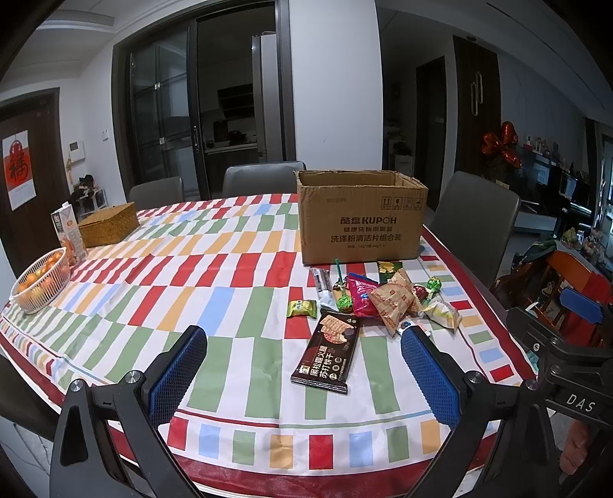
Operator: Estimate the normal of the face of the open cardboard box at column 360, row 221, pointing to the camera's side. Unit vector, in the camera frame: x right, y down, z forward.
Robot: (0.04, 0.50, -0.86)
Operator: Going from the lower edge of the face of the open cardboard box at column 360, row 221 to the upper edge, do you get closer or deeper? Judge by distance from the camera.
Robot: Closer.
